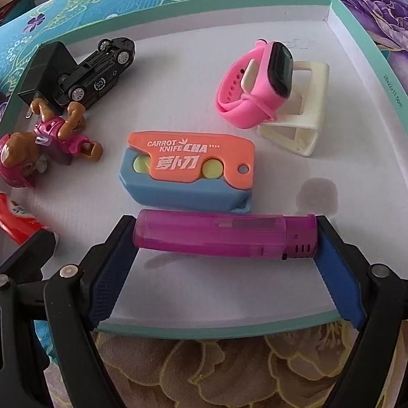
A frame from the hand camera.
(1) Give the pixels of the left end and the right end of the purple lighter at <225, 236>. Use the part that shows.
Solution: <133, 229> and <316, 236>
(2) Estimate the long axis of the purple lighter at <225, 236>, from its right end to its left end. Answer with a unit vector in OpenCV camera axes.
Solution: (-0.98, -0.03, 0.19)
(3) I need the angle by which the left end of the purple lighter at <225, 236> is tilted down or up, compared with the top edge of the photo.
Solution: 2 degrees up.
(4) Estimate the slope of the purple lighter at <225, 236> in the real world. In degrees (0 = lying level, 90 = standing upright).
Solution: 2 degrees.
